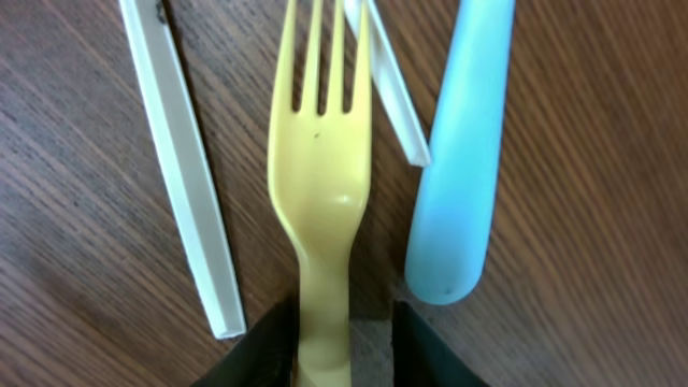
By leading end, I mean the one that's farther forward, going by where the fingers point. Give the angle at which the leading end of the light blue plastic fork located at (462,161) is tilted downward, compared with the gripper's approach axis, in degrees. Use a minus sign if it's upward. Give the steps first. Ends: upper (489,0); lower (438,305)
Axis, lower to upper (right, down, forward): x=0.12, y=-0.98, z=-0.14
Fingers: x=0.01, y=-0.44, z=0.90
Result: -72
